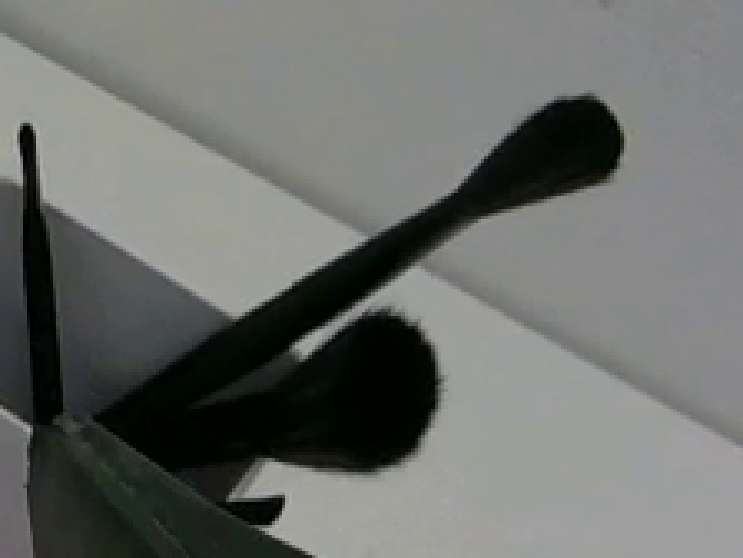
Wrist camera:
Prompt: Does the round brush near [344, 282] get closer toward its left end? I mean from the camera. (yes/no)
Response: no

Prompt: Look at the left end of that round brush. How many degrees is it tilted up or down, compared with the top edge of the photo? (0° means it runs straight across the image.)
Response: 32° down

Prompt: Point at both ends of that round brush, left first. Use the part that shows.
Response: [107, 429] and [613, 115]

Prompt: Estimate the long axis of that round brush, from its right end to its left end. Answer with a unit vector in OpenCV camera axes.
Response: [-0.81, 0.54, 0.24]

